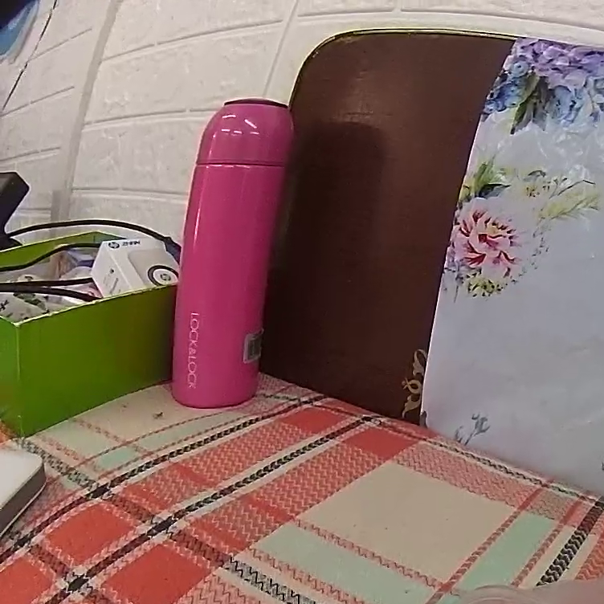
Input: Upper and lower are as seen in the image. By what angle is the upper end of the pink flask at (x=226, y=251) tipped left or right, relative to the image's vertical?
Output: 8° right
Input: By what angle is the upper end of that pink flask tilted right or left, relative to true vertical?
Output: 0°
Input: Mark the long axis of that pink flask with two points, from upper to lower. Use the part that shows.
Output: (x=256, y=99) and (x=215, y=406)
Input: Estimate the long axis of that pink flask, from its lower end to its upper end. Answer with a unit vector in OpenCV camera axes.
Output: [0.08, -0.98, -0.16]
